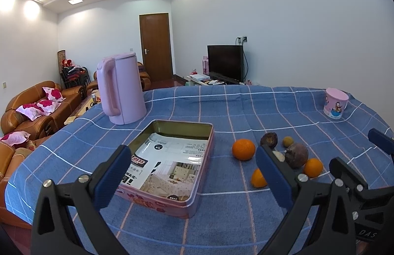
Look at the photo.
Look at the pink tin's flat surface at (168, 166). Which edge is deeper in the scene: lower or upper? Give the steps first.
Normal (right, down, forward): x=-0.03, y=-0.86, z=-0.52
Result: Upper.
